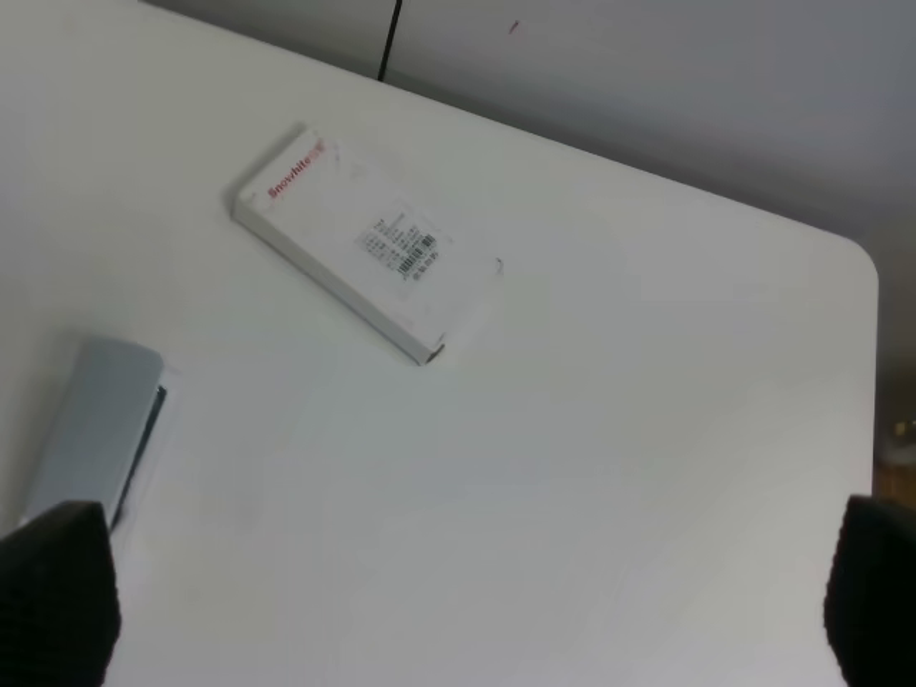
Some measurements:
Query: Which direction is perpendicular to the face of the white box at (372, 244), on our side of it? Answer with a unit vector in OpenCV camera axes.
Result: [0.24, -0.31, -0.92]
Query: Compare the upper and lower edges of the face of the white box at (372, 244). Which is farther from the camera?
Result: upper
